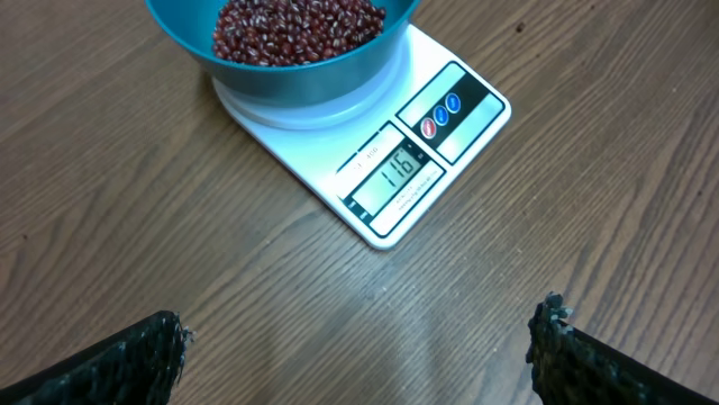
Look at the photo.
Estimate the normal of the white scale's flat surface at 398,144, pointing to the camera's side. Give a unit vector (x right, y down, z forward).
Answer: x=0.05, y=-0.24, z=-0.97
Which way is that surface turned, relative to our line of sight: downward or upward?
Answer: Up.
